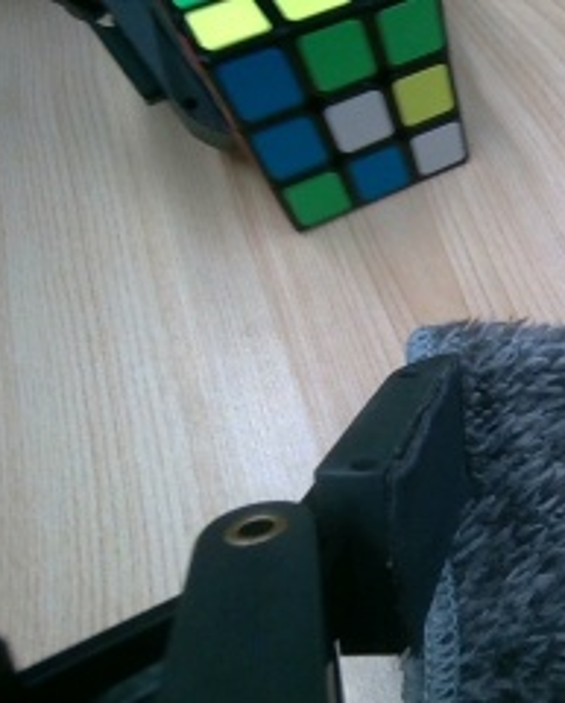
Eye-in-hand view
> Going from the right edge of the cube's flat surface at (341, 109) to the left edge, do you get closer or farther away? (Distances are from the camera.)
closer
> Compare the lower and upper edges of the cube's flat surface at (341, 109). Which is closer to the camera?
upper
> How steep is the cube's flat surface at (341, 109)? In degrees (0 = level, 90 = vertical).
85 degrees
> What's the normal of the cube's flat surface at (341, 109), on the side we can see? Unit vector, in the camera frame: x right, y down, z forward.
[0.26, 0.69, -0.67]
